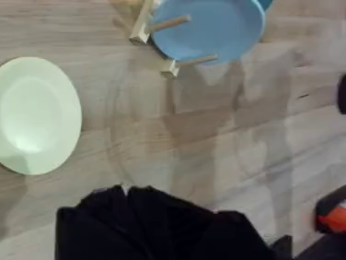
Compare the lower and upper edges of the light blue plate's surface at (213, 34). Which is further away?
The lower edge.
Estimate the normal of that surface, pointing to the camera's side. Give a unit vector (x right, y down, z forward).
(-0.17, 0.84, -0.51)
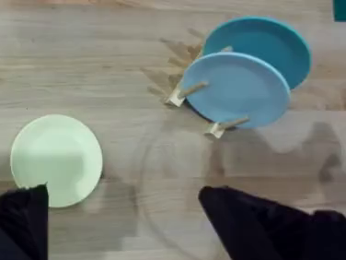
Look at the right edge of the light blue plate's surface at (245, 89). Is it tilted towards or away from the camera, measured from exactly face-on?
Towards the camera.
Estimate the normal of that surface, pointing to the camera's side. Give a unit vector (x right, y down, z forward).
(-0.41, 0.73, -0.55)
